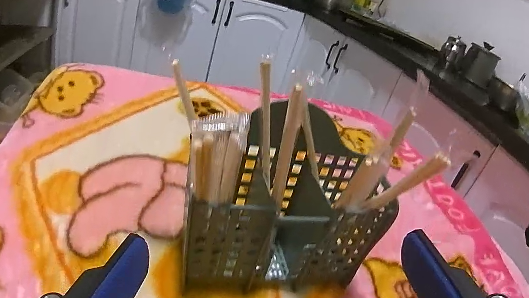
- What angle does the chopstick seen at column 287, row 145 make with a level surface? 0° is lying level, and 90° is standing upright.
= 80 degrees
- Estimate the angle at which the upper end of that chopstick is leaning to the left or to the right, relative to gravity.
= 7 degrees to the left
